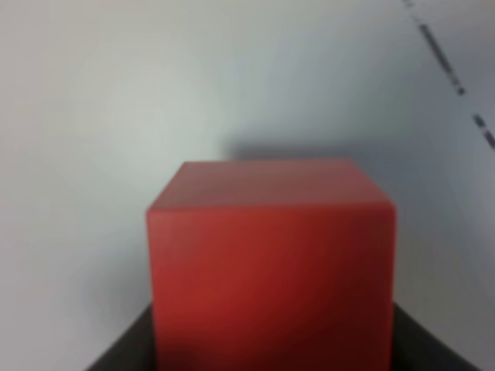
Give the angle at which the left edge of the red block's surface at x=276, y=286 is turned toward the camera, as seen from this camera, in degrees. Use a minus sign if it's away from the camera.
4
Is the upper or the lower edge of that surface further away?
the lower edge
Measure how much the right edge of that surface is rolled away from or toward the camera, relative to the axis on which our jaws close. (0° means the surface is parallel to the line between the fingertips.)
0 degrees
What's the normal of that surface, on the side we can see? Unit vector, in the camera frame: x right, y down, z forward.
[0.00, 0.24, -0.97]
